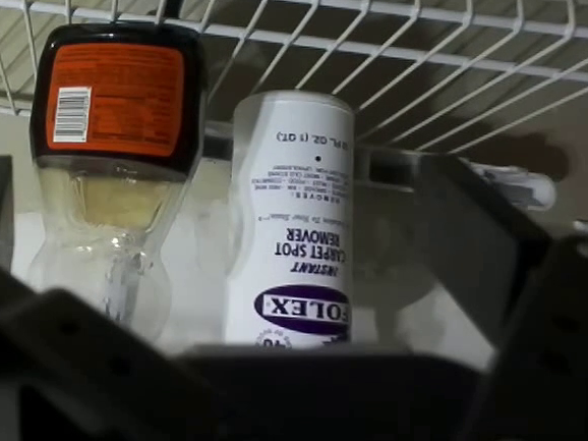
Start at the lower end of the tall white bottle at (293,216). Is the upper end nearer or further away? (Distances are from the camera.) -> Further away.
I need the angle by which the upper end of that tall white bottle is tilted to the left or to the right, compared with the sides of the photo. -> 1 degree left.
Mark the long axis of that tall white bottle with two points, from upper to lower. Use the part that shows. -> (291,91) and (295,349)
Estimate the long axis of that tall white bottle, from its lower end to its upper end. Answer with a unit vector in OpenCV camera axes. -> x=0.01, y=-0.99, z=0.17
